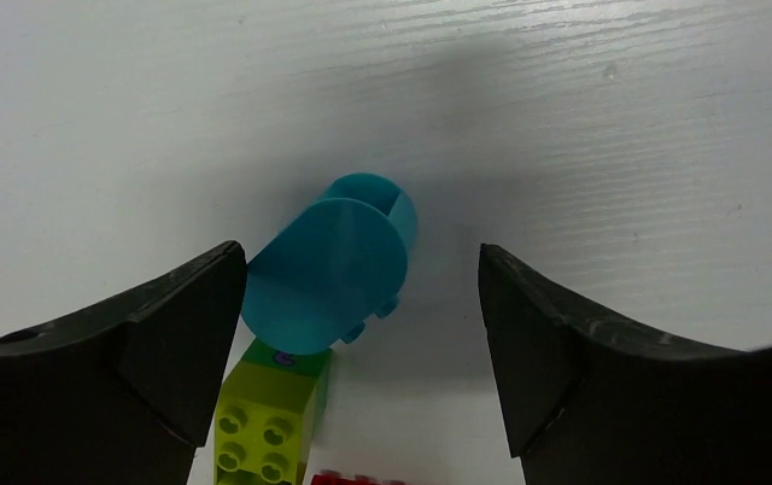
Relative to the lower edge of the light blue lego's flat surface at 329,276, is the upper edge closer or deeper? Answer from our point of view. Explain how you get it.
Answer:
Normal (right, down, forward): (-0.16, 0.36, -0.92)
Result: closer
